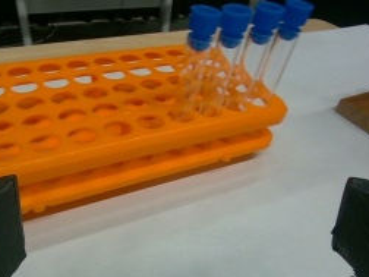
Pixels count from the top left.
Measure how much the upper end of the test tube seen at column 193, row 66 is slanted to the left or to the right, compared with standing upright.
2° right
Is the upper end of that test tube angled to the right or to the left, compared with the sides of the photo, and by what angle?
12° right
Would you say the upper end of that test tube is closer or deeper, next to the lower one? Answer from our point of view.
Closer
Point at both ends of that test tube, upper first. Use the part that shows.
column 207, row 5 and column 181, row 121
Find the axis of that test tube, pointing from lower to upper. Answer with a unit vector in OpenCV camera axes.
[0.17, -0.74, -0.65]
